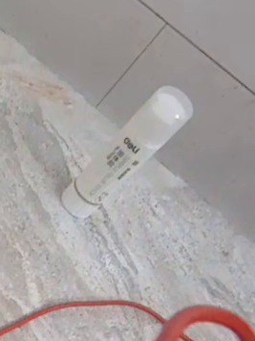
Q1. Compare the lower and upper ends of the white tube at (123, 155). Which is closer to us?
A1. Upper.

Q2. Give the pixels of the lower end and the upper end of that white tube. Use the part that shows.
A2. (68, 211) and (184, 94)

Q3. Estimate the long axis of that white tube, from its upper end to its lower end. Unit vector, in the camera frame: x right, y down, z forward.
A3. (-0.61, 0.61, 0.50)

